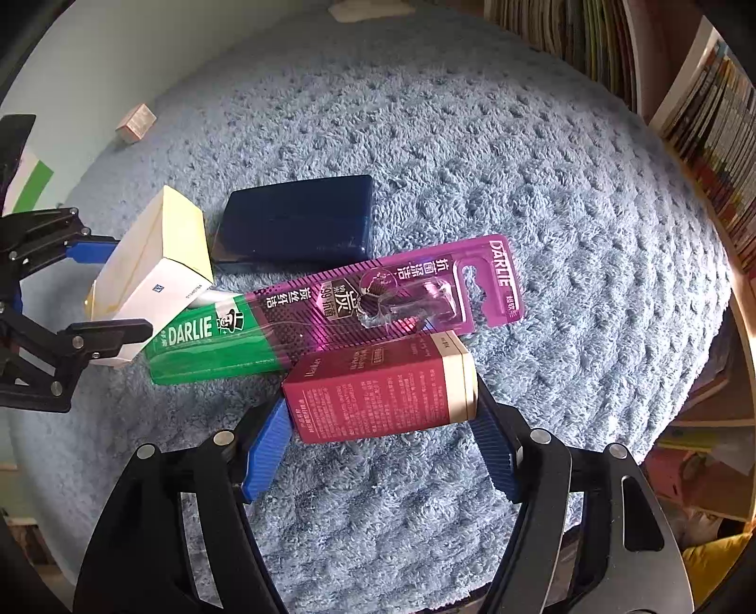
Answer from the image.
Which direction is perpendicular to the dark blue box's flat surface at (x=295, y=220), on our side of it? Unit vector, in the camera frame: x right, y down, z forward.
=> x=-0.14, y=-0.21, z=-0.97
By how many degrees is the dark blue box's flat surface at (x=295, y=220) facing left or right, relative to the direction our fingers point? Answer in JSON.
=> {"direction": "left", "degrees": 8}
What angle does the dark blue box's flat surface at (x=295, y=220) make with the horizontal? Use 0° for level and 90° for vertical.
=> 3°.
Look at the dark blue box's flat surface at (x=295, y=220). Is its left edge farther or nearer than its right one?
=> Farther.
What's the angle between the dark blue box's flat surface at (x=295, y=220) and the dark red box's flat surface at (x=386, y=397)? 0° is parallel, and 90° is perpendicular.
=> 20°.
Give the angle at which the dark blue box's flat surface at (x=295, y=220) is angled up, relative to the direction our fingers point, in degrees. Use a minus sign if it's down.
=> 27
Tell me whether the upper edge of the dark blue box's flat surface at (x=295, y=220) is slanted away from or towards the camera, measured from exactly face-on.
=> Away.
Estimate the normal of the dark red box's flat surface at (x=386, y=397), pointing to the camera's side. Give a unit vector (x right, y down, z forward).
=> x=-0.06, y=0.13, z=-0.99
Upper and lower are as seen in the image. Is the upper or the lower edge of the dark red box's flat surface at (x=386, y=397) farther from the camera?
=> Lower.
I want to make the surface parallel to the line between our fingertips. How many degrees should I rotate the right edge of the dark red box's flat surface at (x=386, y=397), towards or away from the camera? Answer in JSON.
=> {"turn": "away", "degrees": 3}
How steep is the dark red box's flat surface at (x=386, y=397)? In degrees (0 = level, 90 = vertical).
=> 22°.
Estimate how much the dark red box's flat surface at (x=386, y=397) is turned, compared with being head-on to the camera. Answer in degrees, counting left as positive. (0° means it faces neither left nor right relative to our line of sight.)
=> 2
